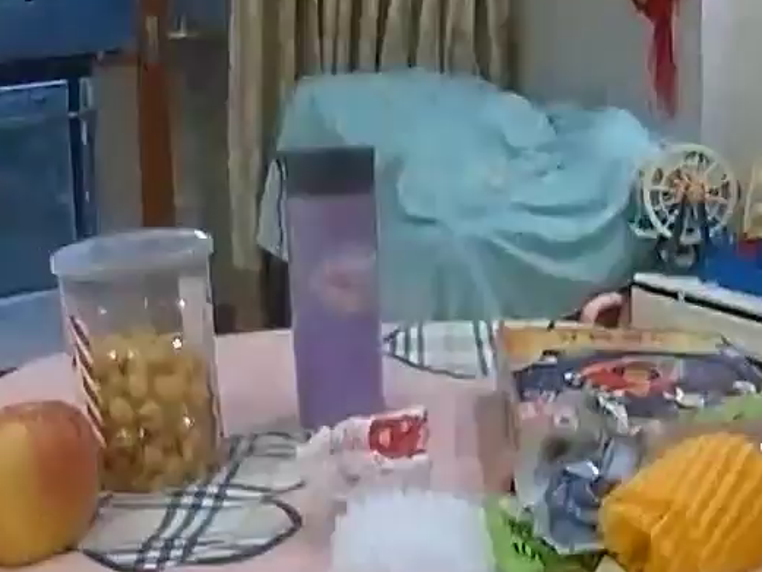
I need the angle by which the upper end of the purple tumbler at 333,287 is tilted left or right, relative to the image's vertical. left by 3 deg
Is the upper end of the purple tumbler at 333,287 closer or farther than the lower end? closer
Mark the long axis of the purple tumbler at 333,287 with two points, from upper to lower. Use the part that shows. 328,147 and 340,428
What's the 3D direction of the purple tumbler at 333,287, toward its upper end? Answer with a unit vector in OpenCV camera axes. x=-0.04, y=-0.99, z=-0.16
